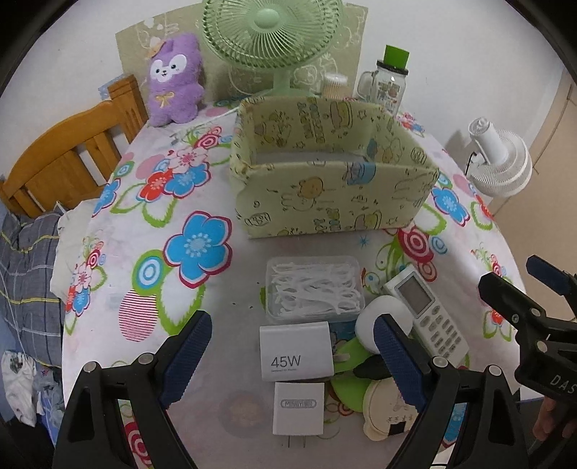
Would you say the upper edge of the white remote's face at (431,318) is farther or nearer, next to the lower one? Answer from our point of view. farther
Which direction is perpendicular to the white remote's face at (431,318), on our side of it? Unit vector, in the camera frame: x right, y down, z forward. x=0.02, y=-0.57, z=-0.82
